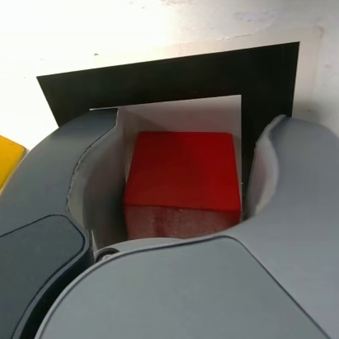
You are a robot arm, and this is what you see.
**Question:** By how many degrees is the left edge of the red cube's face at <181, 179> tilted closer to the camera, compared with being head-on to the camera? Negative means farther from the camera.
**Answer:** -1

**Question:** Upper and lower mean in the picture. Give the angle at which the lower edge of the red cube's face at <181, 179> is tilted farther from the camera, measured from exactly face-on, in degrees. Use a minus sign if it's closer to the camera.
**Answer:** -41

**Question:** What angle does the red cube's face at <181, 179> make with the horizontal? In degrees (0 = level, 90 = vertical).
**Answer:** 88 deg

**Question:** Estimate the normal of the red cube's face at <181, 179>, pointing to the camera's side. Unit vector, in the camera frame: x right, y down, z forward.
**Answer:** (-0.04, -0.67, -0.74)

